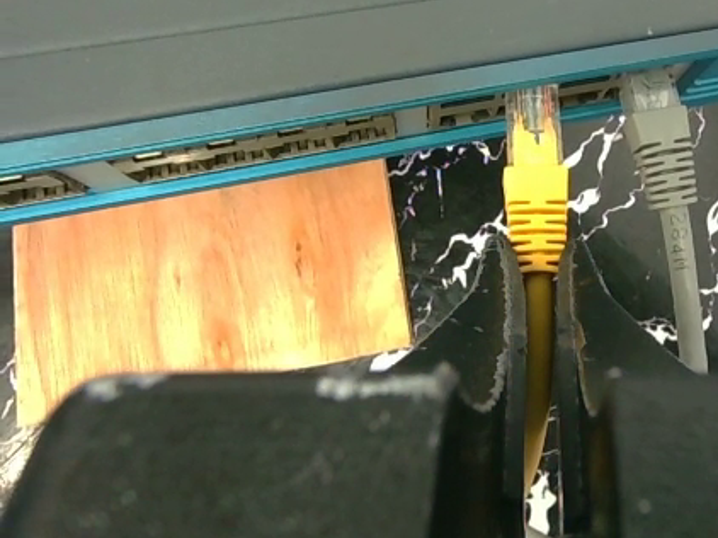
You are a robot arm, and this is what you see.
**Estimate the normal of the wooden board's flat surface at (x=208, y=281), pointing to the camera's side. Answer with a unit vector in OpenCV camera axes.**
x=-0.18, y=-0.07, z=-0.98

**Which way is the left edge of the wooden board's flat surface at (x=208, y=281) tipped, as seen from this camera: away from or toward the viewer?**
away

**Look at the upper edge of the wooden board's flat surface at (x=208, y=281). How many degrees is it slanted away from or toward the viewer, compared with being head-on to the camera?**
away by 4°

